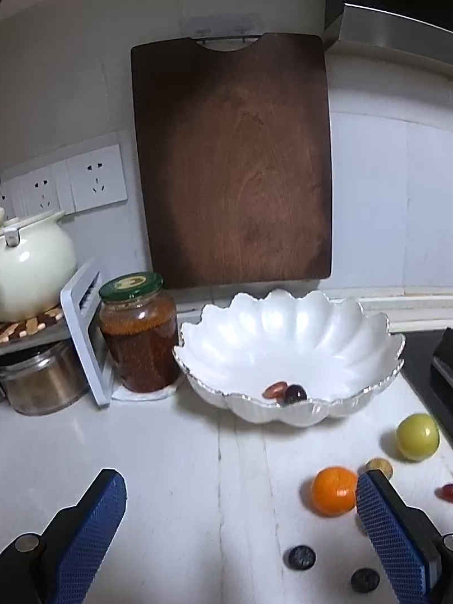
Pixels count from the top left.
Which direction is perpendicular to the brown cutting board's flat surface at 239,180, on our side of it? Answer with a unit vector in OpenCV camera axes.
x=0.01, y=0.36, z=-0.93

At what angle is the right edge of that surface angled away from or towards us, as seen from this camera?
3 degrees away

